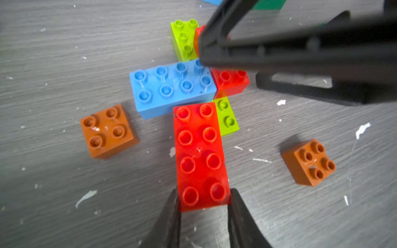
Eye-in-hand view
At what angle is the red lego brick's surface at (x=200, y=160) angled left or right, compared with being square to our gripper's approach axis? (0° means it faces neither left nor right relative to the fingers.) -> 3° right
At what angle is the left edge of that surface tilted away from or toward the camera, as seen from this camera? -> 1° toward the camera
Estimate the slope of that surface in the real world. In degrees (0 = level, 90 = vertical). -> 8°
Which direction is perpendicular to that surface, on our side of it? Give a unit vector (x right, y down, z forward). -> [0.01, -0.28, -0.96]
